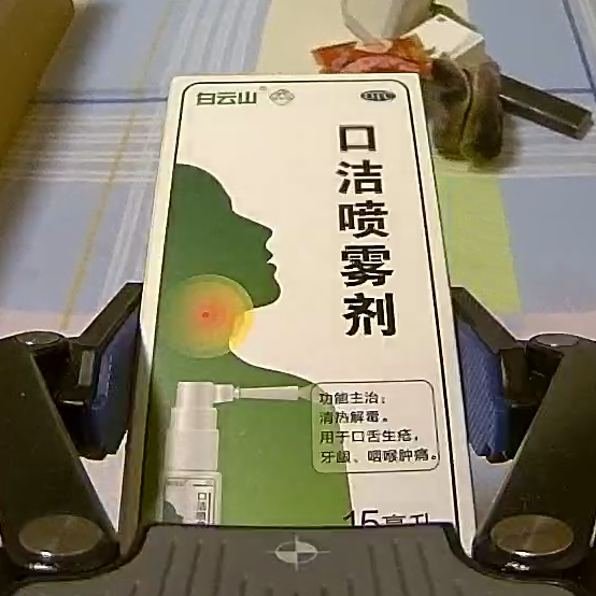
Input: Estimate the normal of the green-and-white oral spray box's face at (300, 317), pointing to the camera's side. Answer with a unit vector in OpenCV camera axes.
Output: (-0.01, -0.52, -0.85)
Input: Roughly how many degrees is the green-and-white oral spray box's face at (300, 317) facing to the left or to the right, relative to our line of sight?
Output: to the left by 1 deg
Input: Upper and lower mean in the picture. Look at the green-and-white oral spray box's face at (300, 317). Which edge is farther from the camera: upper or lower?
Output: the upper edge
